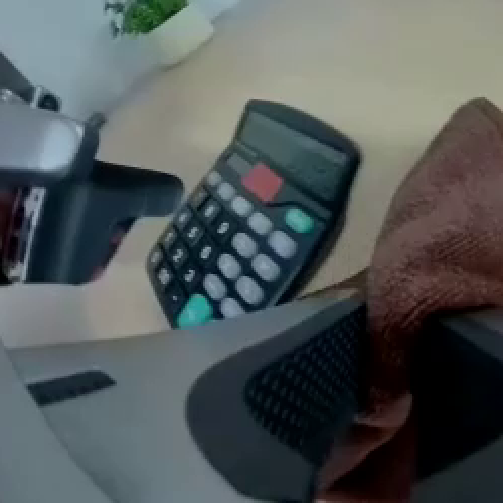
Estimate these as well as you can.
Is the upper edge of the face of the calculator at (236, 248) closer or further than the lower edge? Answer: further
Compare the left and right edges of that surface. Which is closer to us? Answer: right
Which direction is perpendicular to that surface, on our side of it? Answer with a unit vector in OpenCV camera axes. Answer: (-0.60, -0.25, -0.76)
